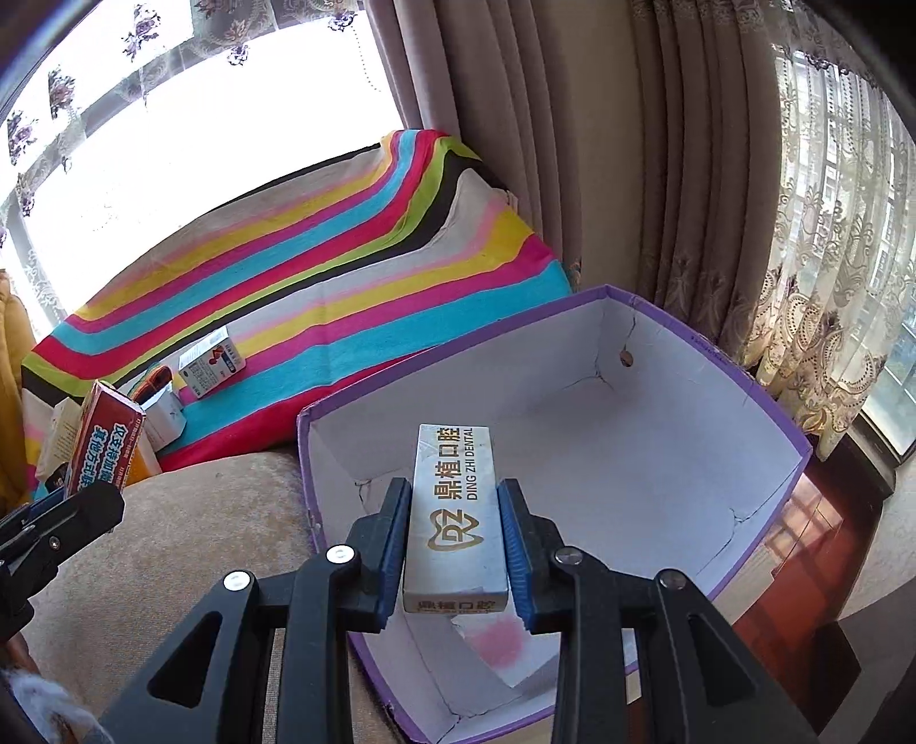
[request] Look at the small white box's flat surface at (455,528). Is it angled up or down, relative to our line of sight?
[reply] Up
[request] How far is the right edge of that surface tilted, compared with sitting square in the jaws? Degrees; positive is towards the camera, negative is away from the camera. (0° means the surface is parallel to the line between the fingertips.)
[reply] -4
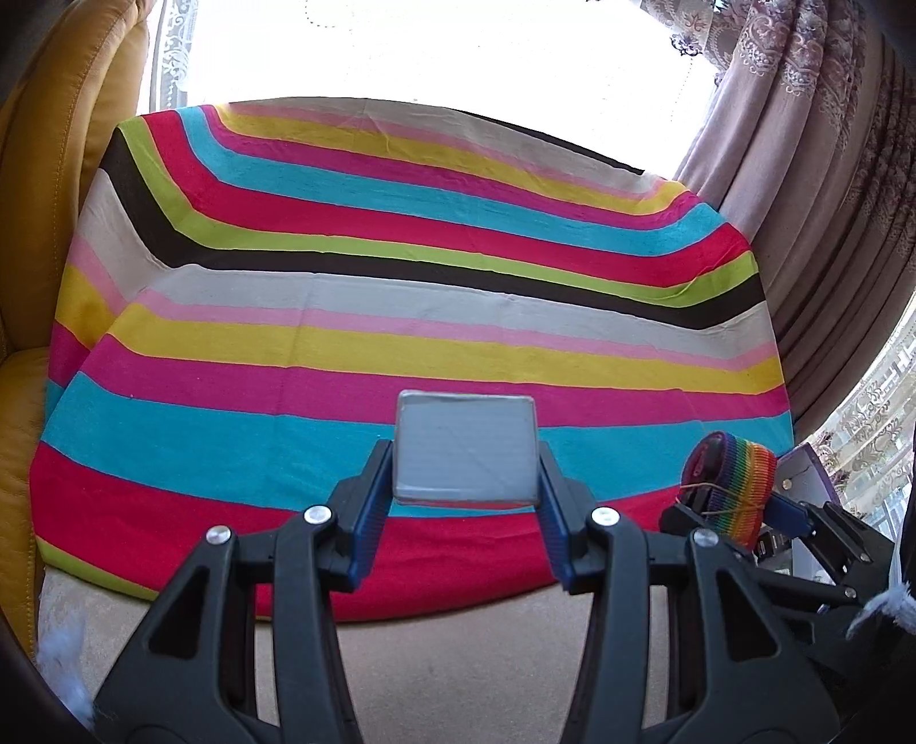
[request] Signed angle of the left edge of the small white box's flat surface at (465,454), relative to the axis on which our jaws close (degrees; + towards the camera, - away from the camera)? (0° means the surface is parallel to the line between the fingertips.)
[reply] 2
